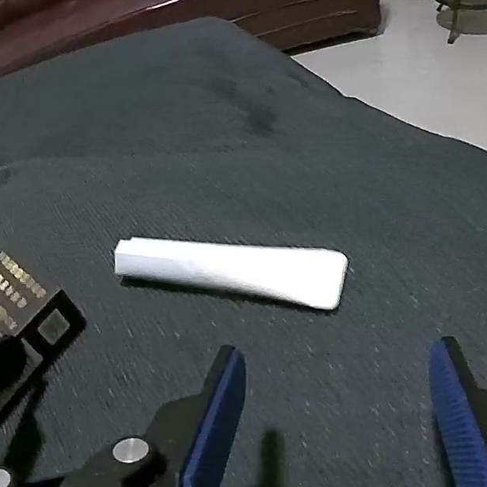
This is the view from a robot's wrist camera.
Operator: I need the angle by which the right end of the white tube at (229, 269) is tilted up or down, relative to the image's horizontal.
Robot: down by 7°
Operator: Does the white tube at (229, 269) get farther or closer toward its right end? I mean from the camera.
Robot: closer
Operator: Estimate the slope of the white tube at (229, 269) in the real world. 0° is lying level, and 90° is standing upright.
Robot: 0°
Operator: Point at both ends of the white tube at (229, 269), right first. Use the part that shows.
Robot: (346, 282) and (113, 255)
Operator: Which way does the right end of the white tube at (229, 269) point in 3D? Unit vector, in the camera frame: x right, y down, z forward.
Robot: x=0.92, y=0.09, z=-0.38
